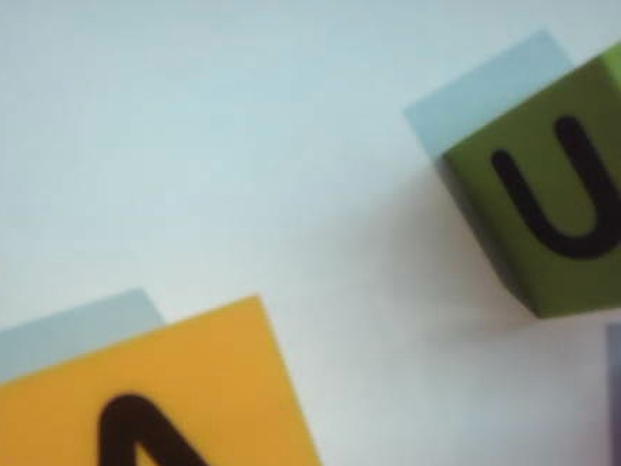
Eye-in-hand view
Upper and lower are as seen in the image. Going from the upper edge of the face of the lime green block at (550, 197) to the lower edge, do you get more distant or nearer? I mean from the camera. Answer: More distant
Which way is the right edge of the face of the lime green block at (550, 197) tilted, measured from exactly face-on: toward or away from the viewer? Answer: Toward
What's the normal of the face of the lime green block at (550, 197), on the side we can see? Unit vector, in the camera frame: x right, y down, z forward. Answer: x=-0.76, y=0.46, z=-0.45
